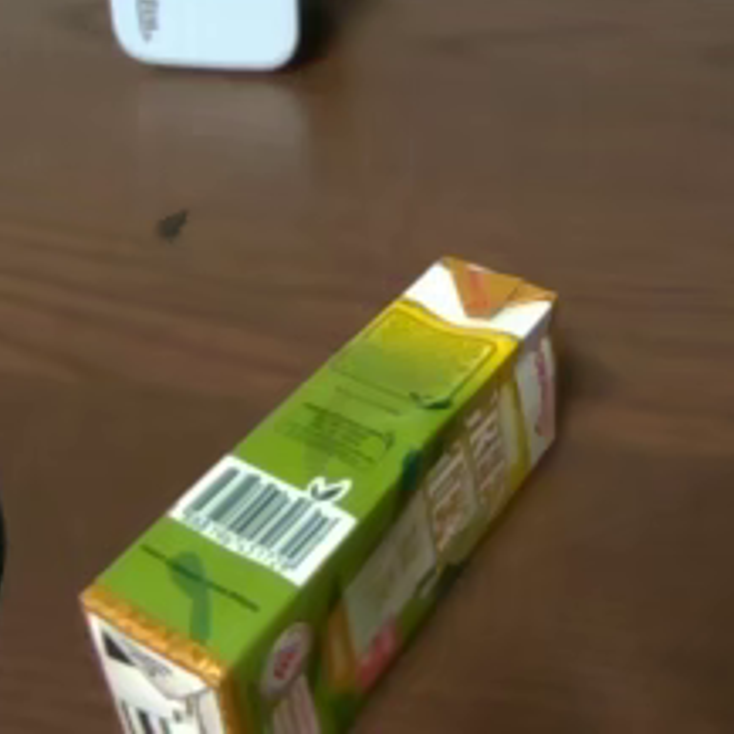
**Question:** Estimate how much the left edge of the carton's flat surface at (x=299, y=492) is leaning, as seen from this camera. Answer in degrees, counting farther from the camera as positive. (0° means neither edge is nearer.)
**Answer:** 5

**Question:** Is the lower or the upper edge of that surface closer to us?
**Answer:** the lower edge

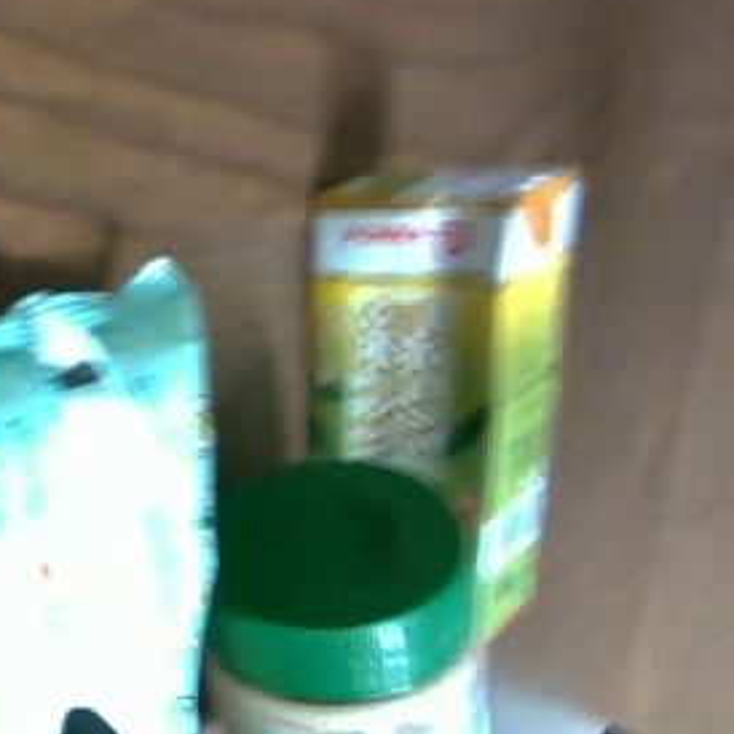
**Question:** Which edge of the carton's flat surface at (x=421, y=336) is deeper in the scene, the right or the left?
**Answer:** the left edge

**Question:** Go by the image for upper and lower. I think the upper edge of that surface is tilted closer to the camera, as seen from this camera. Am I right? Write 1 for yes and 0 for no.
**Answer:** 1

